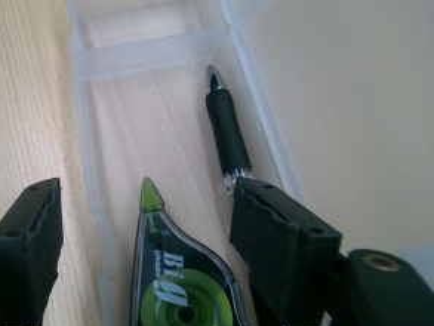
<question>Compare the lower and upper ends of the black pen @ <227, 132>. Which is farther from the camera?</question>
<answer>the upper end</answer>
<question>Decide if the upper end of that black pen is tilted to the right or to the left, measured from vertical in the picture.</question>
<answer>left</answer>
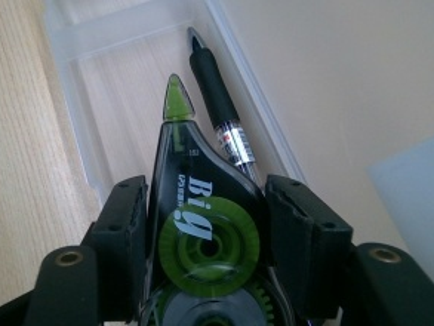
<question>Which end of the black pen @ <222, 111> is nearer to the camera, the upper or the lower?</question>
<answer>the lower end</answer>
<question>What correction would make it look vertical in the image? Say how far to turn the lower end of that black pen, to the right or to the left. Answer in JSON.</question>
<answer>{"turn": "left", "degrees": 23}</answer>
